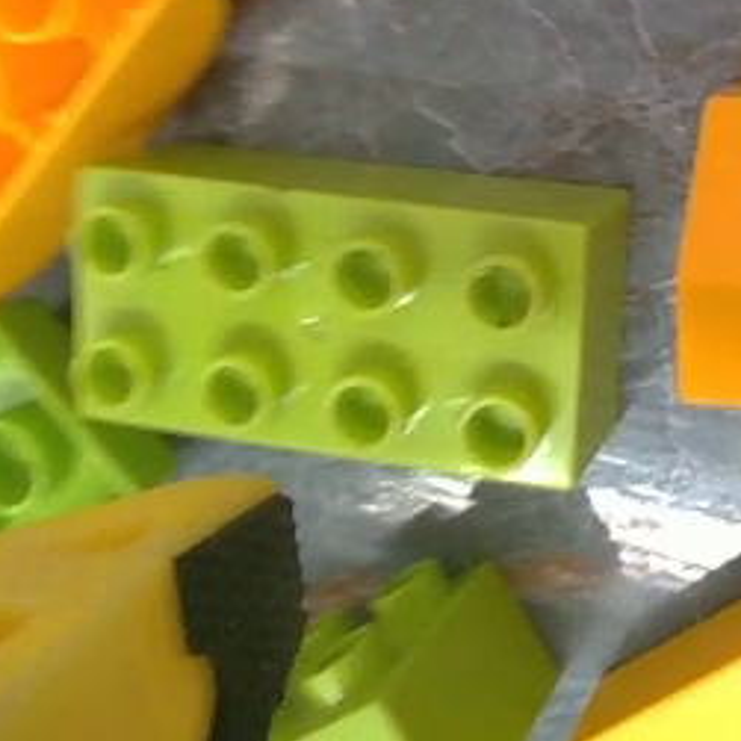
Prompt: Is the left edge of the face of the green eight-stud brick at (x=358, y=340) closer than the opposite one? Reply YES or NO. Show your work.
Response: Normal (right, down, forward): x=-0.45, y=0.32, z=-0.84
Result: NO

